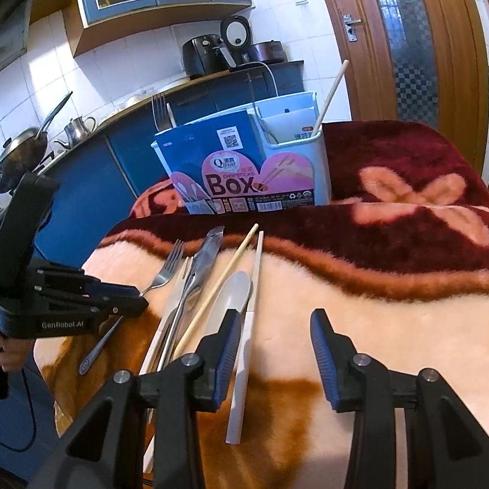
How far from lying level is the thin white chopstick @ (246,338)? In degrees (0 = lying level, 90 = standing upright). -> 1 degree
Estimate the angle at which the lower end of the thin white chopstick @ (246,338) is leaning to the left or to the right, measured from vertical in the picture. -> 8 degrees left
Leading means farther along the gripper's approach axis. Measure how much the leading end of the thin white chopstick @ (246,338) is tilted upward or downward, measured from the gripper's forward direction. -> 29 degrees up
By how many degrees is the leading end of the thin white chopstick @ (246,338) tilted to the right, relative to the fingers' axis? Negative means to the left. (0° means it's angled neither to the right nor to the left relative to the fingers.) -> 4
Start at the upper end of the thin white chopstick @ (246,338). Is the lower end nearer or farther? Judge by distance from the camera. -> Nearer
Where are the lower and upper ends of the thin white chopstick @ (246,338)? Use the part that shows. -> (233,444) and (263,231)
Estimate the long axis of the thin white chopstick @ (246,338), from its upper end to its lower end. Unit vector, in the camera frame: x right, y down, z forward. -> (-0.15, 0.66, -0.73)
